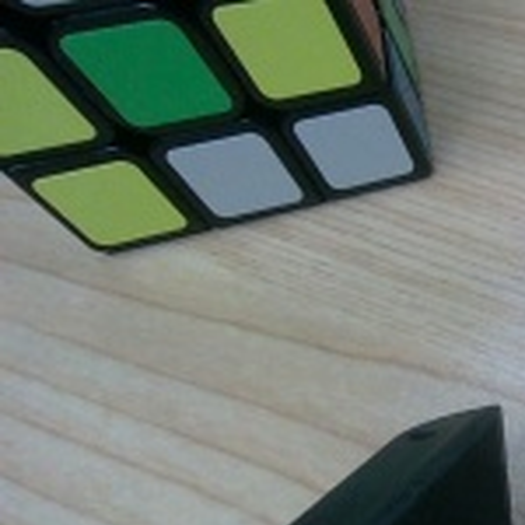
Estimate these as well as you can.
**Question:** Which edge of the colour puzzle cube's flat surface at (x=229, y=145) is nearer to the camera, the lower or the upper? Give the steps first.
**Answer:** Normal (right, down, forward): [-0.02, 0.71, -0.70]
Result: Upper.

